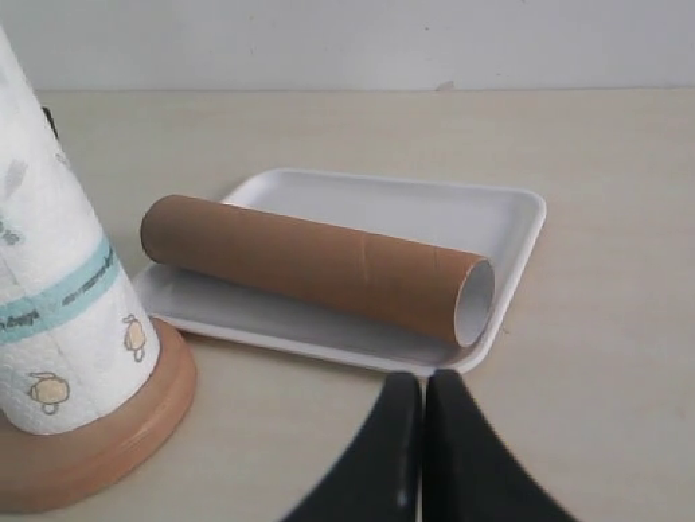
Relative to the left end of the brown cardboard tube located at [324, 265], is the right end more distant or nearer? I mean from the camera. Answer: nearer
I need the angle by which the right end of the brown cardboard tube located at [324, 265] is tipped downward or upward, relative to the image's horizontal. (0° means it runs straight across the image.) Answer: 14° downward
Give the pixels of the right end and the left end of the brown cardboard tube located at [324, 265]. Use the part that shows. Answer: [490, 307] and [142, 221]
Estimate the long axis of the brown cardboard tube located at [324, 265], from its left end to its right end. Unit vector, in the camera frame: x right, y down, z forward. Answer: x=0.81, y=0.20, z=-0.55
